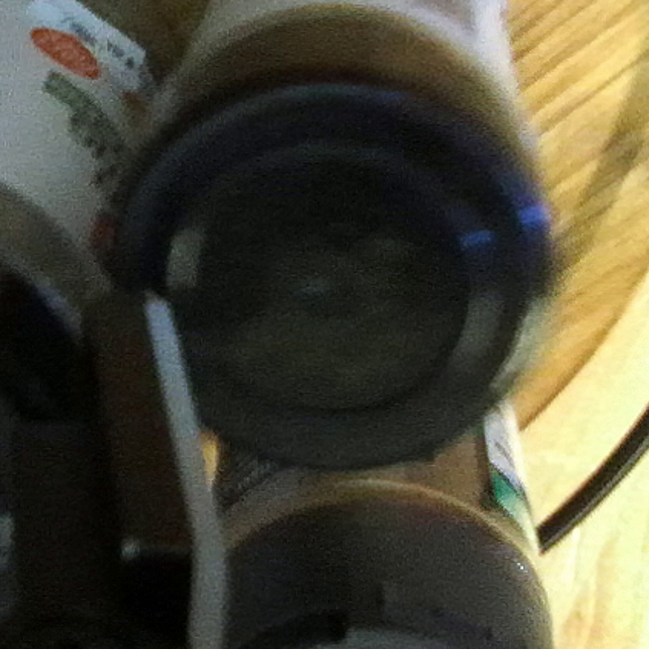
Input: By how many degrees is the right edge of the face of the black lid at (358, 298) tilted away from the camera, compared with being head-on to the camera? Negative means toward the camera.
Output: 2
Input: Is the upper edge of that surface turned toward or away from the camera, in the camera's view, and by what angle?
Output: Toward by 22°
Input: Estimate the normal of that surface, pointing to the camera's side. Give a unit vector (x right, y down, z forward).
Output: x=0.02, y=0.38, z=-0.92
